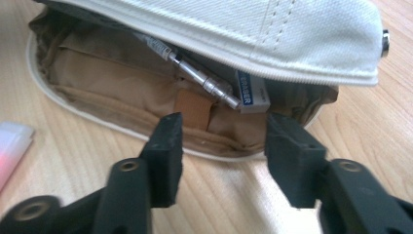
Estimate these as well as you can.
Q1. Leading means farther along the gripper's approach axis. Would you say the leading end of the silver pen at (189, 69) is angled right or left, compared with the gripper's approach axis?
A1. left

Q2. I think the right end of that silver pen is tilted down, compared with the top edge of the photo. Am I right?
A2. yes

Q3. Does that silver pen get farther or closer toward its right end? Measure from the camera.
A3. closer

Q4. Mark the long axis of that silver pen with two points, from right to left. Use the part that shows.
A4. (238, 105) and (135, 30)

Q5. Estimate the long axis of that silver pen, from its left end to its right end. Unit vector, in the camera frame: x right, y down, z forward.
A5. x=0.75, y=0.59, z=-0.29

